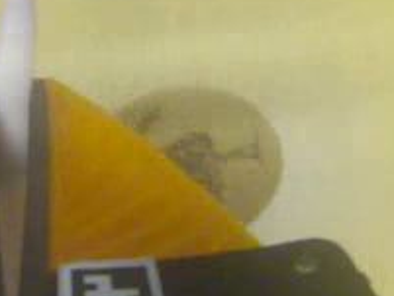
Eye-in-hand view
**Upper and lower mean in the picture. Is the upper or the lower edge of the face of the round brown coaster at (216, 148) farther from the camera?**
Upper.

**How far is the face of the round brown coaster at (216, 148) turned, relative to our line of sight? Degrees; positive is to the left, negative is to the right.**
-5

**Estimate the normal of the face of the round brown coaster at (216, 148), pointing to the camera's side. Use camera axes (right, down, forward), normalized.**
x=0.06, y=-0.18, z=-0.98

